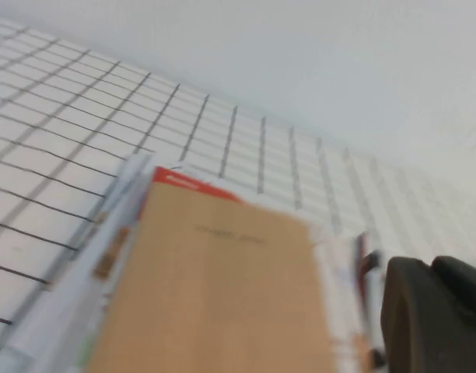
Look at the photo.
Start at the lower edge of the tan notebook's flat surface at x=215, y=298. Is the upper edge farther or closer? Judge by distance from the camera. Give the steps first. Normal (right, down, forward): x=0.33, y=-0.82, z=-0.47
Result: farther
